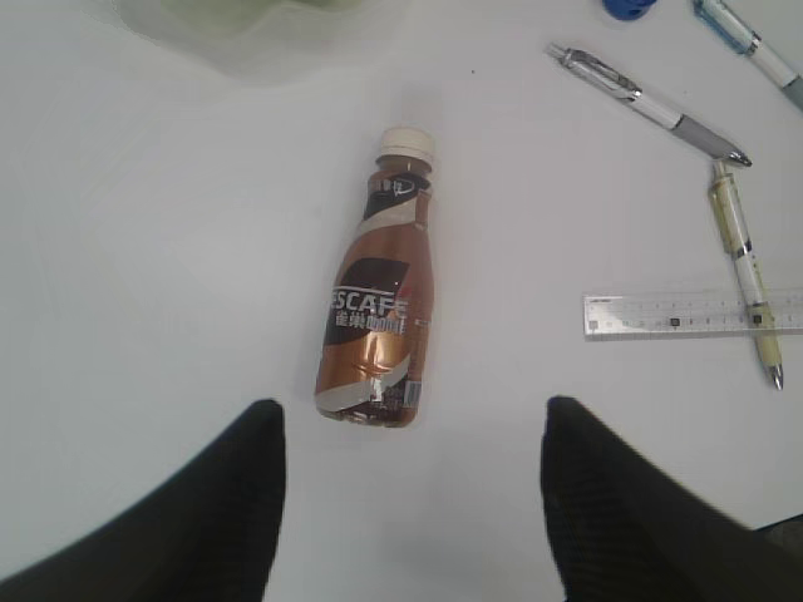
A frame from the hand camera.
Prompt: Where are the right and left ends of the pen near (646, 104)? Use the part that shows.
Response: (748, 168) and (550, 43)

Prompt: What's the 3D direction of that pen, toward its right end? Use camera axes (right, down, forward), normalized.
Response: [0.85, 0.52, 0.05]

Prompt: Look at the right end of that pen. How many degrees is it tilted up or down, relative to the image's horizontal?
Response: 32° down.

